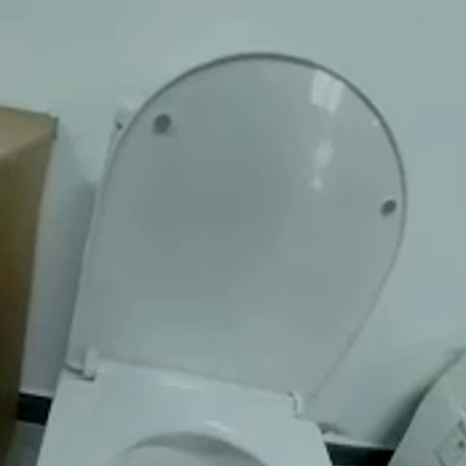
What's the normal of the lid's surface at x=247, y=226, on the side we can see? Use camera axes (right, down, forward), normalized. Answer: (0.21, 0.27, -0.94)
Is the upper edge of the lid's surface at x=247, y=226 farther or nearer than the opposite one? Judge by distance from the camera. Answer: nearer
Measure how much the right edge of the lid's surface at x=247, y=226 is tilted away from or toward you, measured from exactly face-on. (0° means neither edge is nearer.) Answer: away by 15 deg
